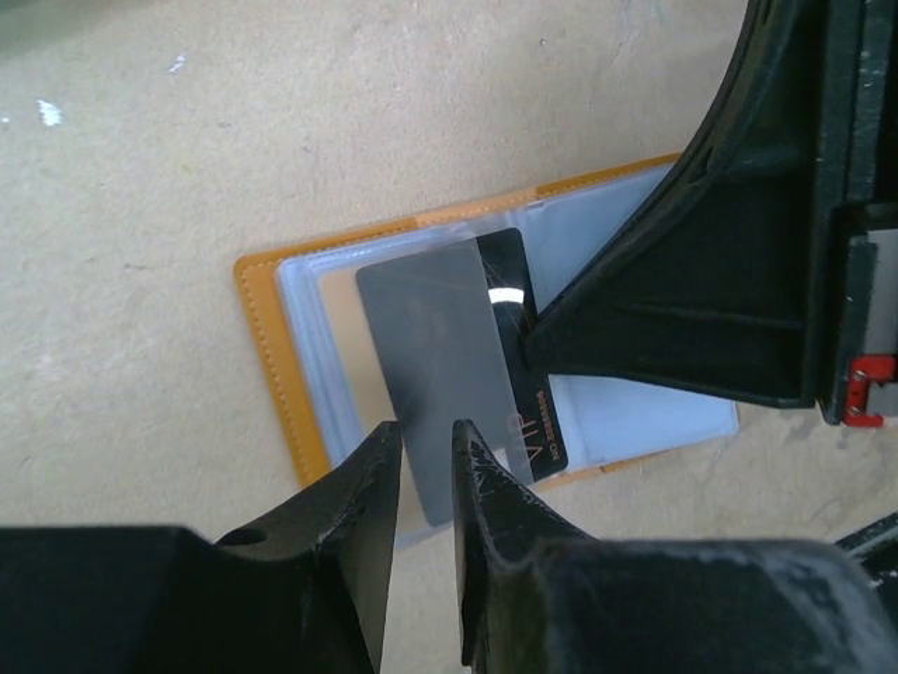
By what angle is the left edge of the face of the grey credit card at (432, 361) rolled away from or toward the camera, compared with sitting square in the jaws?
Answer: 8 deg toward
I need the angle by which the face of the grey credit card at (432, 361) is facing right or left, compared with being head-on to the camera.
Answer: 6 deg right
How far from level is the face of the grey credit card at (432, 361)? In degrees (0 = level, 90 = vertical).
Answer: 7 deg
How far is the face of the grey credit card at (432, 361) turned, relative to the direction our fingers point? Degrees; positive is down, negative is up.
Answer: -41
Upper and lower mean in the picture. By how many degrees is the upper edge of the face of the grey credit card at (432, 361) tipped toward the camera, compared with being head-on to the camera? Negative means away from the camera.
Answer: 9
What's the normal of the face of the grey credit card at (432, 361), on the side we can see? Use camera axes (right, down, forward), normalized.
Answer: [0.13, 0.11, -0.99]
